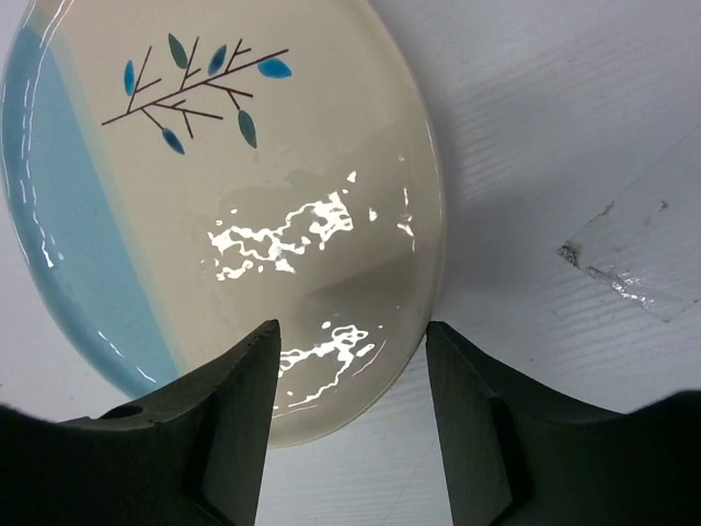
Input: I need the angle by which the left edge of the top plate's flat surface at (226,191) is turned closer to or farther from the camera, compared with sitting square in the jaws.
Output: 18° farther
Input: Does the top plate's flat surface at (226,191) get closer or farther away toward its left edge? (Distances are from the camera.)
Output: farther away
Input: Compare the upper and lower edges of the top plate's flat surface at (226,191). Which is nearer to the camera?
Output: upper
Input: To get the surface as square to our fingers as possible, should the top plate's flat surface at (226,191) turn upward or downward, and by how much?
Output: turn it 32° down
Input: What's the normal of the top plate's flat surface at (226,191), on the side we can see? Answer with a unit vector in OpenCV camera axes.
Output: (-0.32, 0.26, -0.91)
